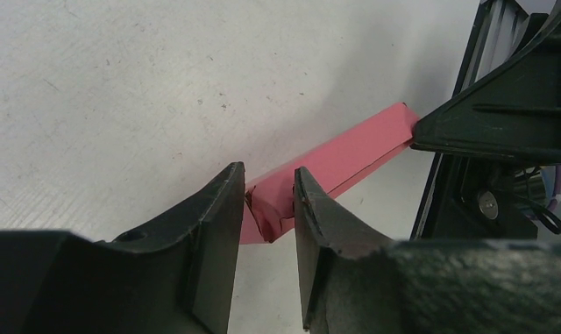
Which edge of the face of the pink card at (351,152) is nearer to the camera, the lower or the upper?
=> lower
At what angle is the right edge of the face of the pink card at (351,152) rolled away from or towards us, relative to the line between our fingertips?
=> away by 15°
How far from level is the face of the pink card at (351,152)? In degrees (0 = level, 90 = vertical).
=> 20°
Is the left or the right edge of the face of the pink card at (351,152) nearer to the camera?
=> left
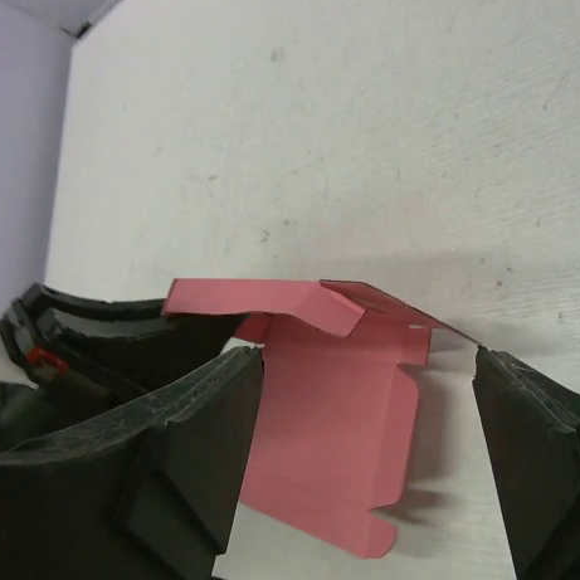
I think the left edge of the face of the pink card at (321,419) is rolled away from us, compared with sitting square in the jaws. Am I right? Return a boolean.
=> true
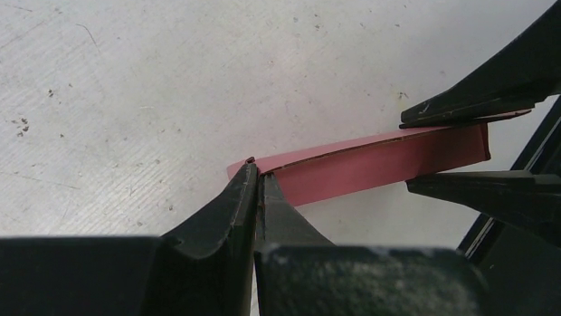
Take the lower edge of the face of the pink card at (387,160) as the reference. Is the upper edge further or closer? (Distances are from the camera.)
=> closer
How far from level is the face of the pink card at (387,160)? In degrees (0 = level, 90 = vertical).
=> 20°
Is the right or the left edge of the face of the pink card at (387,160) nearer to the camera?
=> left
